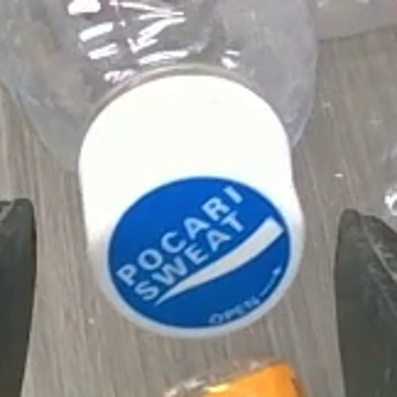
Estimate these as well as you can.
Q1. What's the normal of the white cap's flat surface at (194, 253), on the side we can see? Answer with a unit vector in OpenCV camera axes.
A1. [0.10, 0.55, -0.83]

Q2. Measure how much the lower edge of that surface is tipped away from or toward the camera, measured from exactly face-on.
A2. 36° away from the camera

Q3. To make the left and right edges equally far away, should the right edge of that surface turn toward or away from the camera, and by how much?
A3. turn it 7° toward the camera

